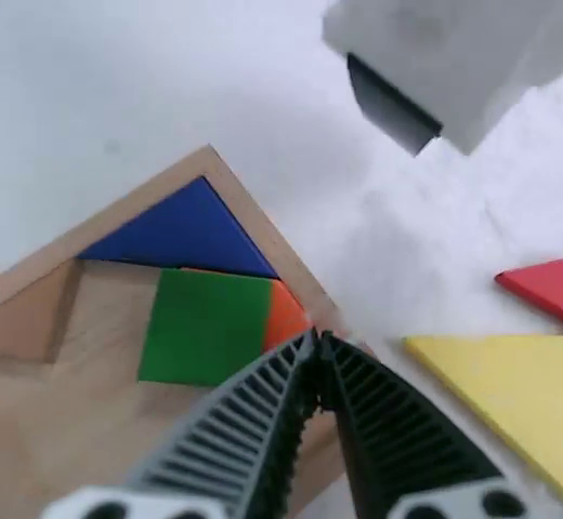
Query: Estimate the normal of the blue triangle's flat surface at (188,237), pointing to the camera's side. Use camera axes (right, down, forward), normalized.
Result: x=-0.09, y=-0.31, z=-0.94
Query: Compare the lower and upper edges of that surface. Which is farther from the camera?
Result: the upper edge
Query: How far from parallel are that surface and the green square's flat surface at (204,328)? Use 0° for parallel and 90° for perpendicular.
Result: 2°
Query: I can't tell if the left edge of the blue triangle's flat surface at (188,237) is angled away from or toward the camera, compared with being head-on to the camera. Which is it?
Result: away from the camera
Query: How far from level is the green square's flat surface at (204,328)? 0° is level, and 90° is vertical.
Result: 1°
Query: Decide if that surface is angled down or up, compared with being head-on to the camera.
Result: up
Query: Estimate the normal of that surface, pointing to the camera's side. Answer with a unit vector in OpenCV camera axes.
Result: x=-0.07, y=-0.33, z=-0.94
